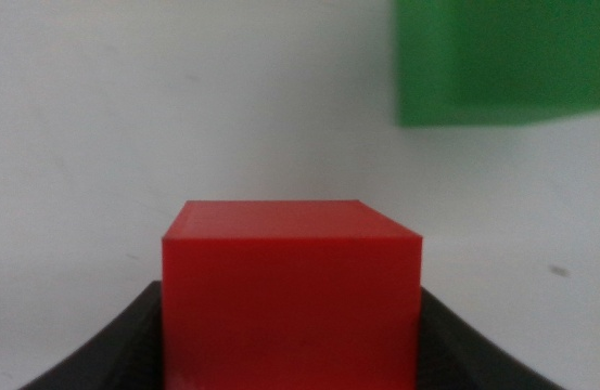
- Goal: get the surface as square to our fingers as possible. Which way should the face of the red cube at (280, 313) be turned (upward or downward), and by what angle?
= turn it downward by 14 degrees
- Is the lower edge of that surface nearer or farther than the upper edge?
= farther
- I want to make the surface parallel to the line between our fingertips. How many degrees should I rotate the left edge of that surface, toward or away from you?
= turn it away from me by 4 degrees
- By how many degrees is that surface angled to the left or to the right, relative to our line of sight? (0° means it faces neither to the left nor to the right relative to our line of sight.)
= to the right by 7 degrees
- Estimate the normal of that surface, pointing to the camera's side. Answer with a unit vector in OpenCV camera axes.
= (0.16, 0.12, -0.98)
